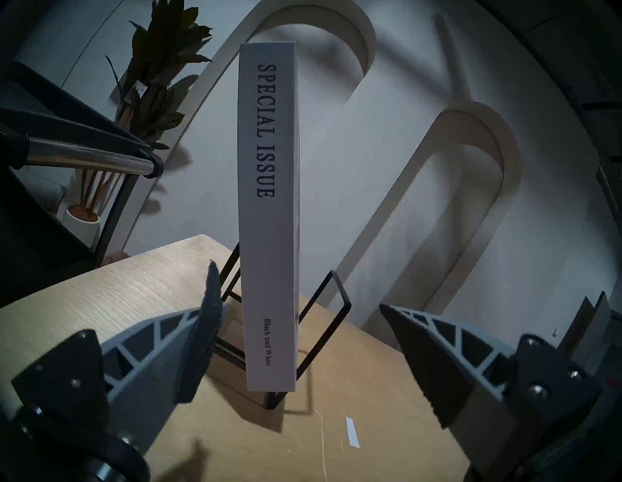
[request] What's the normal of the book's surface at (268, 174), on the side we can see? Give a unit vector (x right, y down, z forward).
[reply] (0.03, 0.14, -0.99)
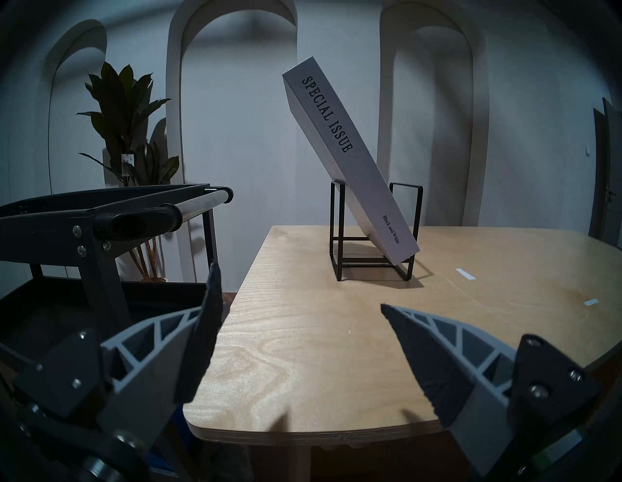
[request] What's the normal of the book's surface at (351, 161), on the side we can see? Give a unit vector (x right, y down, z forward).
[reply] (0.00, 0.32, -0.95)
